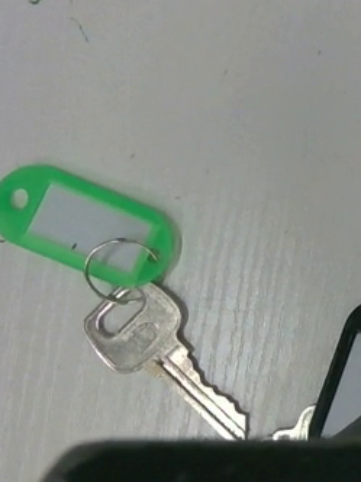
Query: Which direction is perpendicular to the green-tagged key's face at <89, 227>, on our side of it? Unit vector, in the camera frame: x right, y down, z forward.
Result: (-0.40, -0.06, -0.91)
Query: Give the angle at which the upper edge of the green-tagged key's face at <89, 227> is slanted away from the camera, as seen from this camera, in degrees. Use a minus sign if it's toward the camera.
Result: 5
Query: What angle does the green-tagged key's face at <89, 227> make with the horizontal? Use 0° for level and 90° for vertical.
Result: 0°
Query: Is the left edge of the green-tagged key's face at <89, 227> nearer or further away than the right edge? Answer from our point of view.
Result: further away
